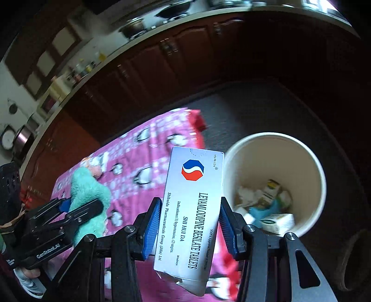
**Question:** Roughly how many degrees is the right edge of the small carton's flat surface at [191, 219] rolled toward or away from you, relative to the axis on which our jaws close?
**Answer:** 1 degree toward me

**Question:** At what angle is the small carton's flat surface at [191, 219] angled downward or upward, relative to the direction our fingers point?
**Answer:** 39 degrees upward

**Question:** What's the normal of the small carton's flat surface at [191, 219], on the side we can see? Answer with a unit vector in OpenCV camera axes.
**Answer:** [-0.03, -0.50, -0.86]

